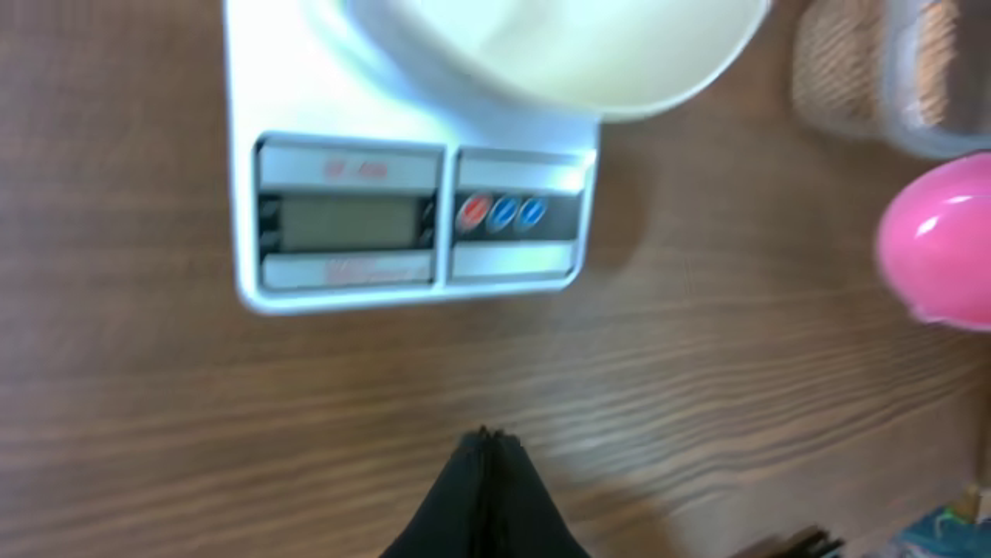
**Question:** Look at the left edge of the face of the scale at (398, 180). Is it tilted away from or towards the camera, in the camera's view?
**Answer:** towards

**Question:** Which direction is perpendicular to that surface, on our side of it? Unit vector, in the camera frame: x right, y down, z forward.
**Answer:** (0.49, 0.26, -0.83)

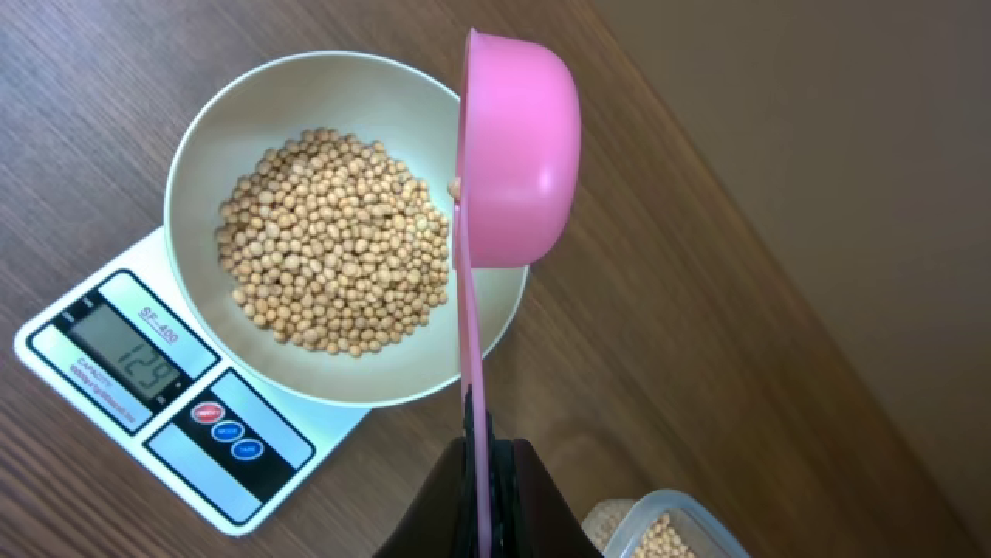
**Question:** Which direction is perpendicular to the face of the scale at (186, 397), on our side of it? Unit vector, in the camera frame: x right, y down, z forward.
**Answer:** (0.36, -0.06, -0.93)

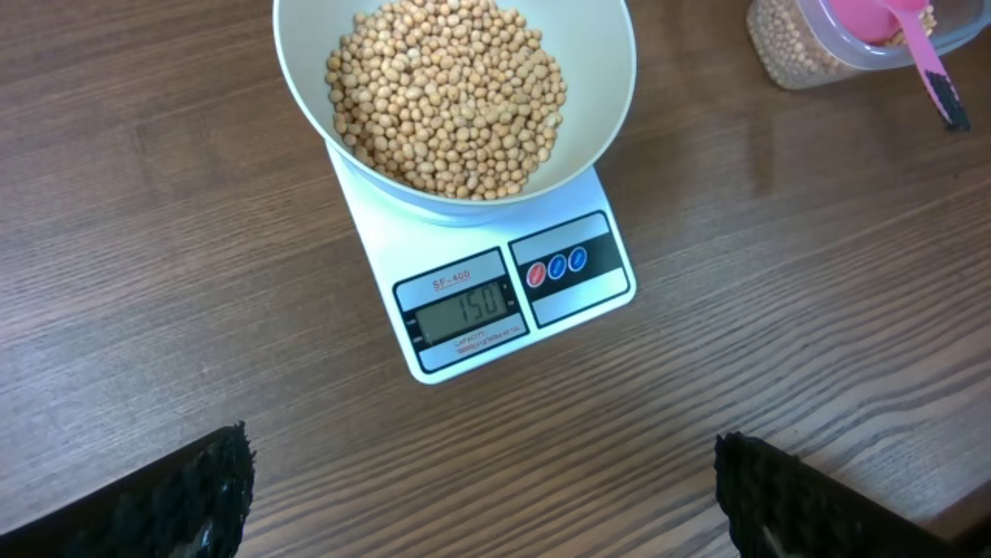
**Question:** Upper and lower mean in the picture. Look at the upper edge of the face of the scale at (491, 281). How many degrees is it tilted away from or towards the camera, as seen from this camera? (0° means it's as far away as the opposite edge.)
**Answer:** 2 degrees away

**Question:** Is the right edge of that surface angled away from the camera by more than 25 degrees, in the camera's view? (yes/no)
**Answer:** no

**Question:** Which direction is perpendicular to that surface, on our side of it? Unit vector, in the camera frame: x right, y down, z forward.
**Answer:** (0.24, -0.04, -0.97)

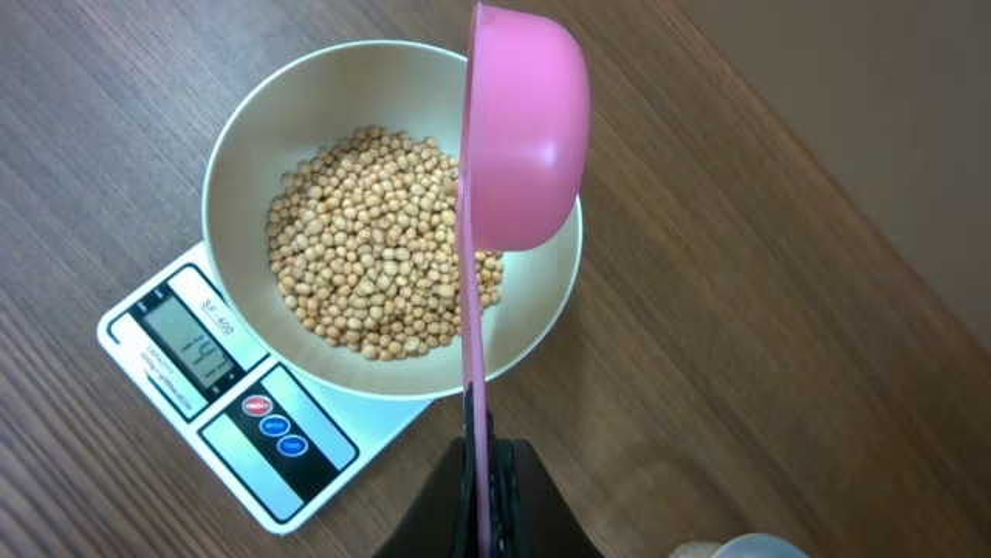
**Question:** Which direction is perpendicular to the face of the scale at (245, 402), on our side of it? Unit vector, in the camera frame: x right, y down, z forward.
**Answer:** (0.15, -0.12, -0.98)

